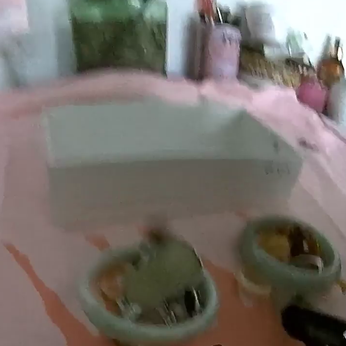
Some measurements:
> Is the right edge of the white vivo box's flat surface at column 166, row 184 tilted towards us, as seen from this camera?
No
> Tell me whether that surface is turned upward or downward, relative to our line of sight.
Downward
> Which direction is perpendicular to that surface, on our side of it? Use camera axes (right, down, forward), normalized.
x=0.34, y=0.50, z=-0.79
